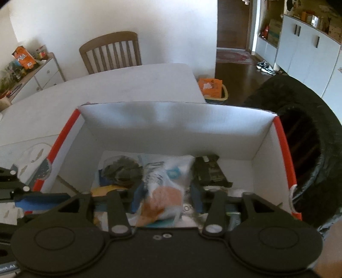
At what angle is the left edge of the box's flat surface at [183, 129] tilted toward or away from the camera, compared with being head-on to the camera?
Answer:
8° away
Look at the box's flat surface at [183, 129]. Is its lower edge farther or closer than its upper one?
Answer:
Farther
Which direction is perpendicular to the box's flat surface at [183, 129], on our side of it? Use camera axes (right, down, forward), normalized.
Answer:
x=-0.14, y=0.76, z=-0.64
